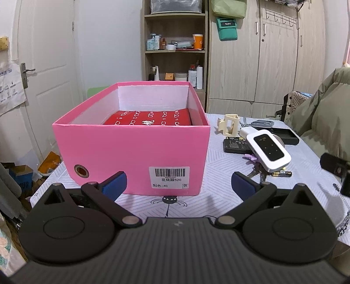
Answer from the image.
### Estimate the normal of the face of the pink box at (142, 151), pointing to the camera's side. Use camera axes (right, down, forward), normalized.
(0.00, 0.52, -0.85)

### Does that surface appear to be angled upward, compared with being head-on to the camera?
No.

